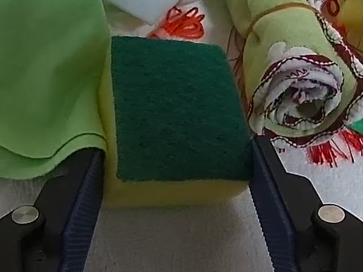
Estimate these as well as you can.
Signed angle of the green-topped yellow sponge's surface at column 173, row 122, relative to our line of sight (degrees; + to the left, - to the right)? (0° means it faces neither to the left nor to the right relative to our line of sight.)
-12

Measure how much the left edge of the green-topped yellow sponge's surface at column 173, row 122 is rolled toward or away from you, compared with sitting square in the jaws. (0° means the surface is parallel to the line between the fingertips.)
Toward me by 10 degrees

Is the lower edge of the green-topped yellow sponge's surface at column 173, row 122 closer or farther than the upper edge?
Closer

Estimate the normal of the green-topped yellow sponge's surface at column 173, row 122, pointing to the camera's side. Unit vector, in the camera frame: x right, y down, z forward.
[0.21, -0.36, -0.91]

